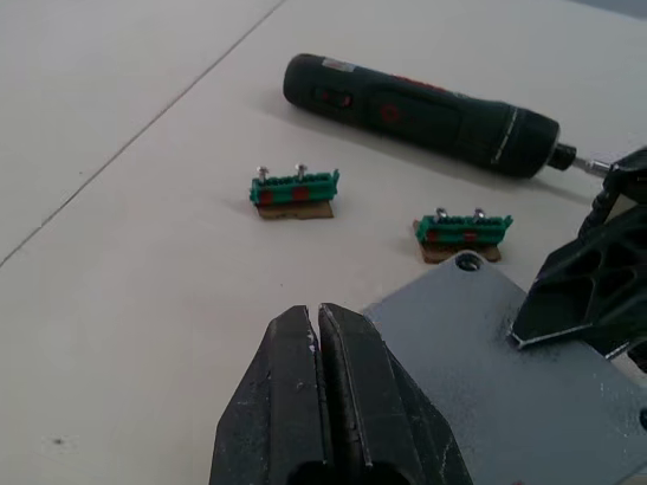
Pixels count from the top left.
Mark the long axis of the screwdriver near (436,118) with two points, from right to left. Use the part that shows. (607,171) and (285,73)
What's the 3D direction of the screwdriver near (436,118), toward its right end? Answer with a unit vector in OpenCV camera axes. (0.93, 0.35, -0.12)
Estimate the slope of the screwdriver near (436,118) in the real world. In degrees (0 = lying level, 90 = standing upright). 1°
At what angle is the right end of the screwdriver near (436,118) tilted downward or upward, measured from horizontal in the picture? 17° down
